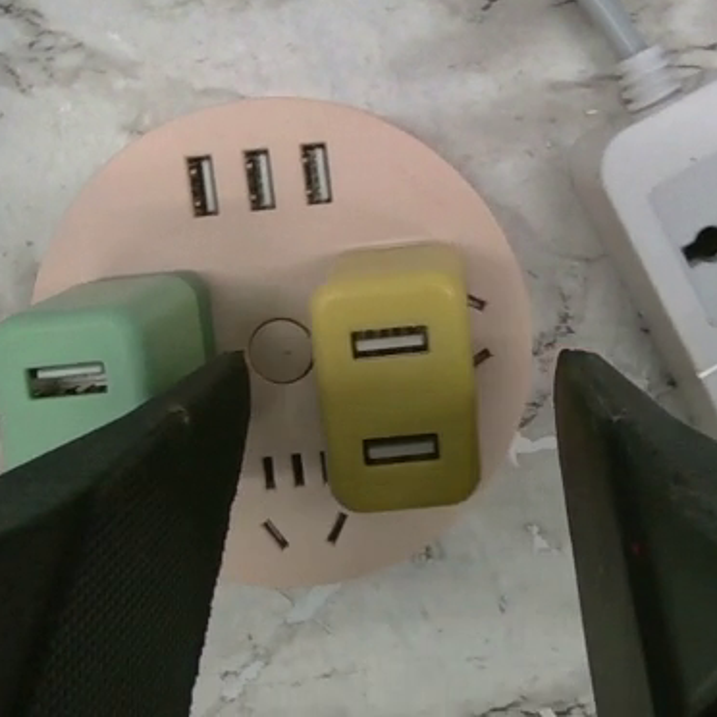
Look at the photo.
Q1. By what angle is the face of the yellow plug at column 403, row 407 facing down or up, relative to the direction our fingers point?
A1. up by 34 degrees

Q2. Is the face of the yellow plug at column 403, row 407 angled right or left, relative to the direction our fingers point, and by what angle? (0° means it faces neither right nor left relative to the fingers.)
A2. right by 4 degrees

